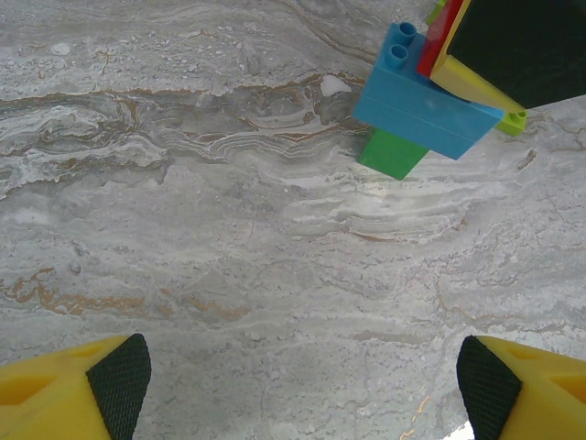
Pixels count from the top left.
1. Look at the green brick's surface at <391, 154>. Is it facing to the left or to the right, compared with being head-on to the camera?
to the left
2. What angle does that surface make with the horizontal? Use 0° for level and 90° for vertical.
88 degrees
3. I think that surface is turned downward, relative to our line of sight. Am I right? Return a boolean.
true
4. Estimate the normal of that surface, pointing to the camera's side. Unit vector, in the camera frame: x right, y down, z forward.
[-0.36, 0.84, -0.41]
